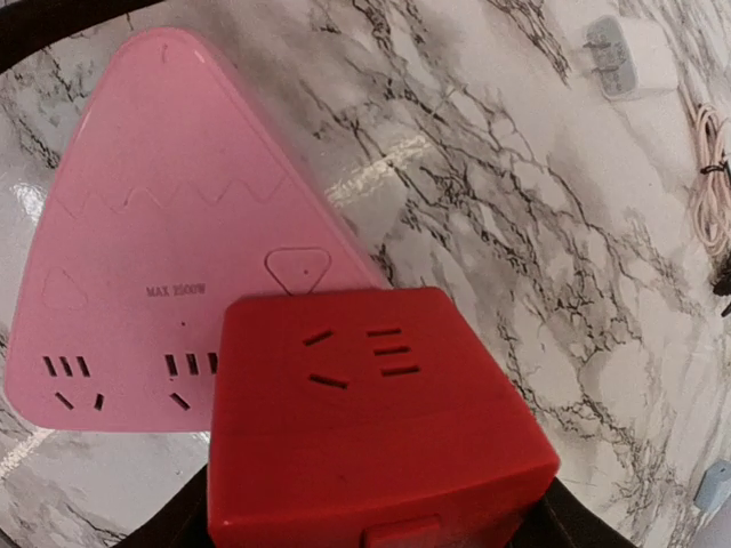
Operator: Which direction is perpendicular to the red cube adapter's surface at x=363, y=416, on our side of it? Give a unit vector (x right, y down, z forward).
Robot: x=0.05, y=-0.84, z=-0.54
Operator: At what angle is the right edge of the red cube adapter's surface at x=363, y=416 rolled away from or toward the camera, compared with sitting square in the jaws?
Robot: 3° away
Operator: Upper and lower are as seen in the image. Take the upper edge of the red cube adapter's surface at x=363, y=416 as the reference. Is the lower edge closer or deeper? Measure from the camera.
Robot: Closer
